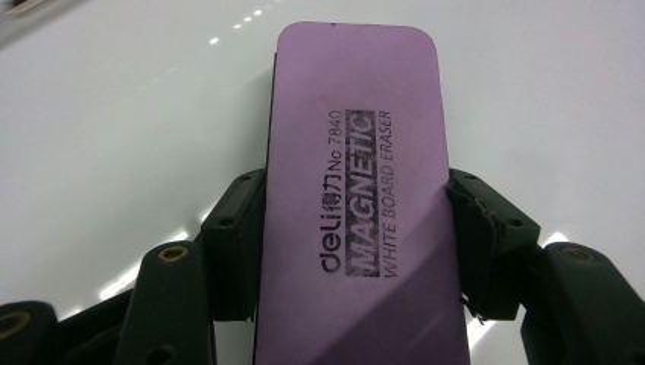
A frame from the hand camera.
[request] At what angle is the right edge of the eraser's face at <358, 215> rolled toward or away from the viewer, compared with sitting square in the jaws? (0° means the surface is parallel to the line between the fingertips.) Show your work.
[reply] Normal (right, down, forward): [0.03, -0.30, -0.95]
Line between the fingertips: [1.00, 0.00, 0.00]
Result: 2 deg away
